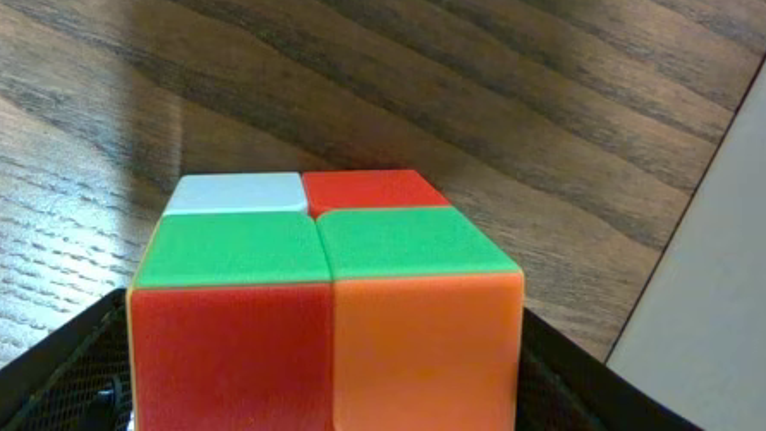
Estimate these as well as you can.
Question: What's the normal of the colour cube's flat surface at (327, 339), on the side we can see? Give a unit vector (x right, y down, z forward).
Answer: [0.22, 0.29, -0.93]

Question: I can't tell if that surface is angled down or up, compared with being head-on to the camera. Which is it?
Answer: Down.

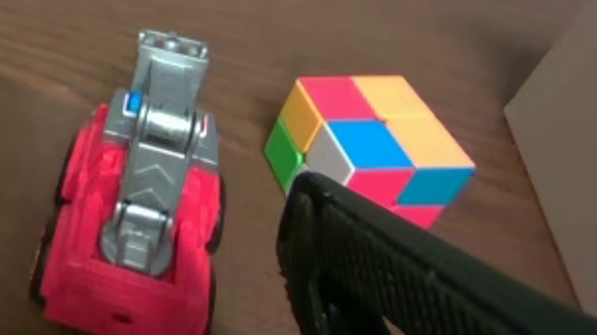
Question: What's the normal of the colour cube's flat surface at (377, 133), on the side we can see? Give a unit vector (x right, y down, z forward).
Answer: [0.33, -0.64, -0.70]

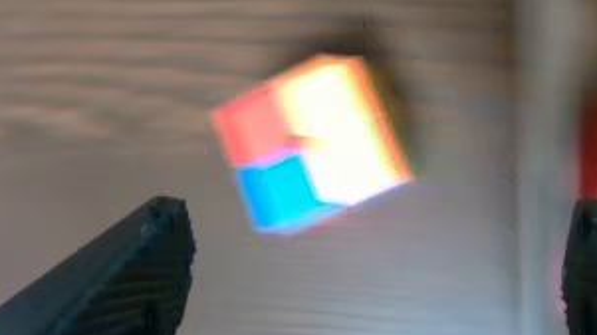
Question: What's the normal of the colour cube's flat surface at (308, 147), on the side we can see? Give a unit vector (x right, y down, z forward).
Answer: [-0.31, -0.01, -0.95]

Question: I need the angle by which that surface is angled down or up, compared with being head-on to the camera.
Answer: 2 degrees up.

